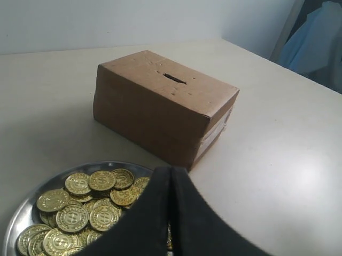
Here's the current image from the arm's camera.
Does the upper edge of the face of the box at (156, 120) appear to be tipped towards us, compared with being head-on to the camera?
Yes

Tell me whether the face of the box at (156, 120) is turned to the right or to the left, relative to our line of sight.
To the left

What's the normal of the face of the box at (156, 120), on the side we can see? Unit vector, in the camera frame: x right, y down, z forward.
x=-0.50, y=0.41, z=-0.76

